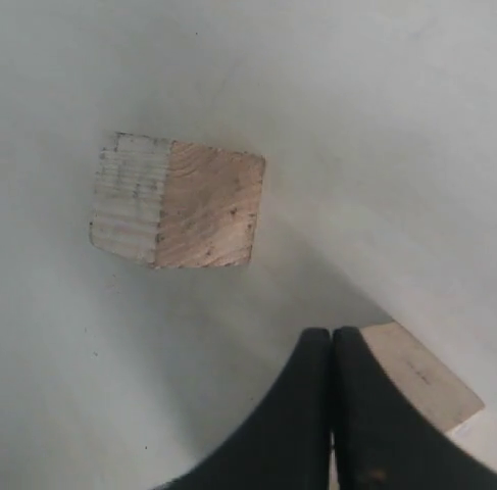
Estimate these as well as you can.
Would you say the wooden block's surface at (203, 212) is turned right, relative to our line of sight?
yep
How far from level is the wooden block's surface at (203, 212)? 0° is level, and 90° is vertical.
90°
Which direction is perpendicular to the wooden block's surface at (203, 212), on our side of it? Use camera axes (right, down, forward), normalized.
[0.66, 0.18, -0.73]
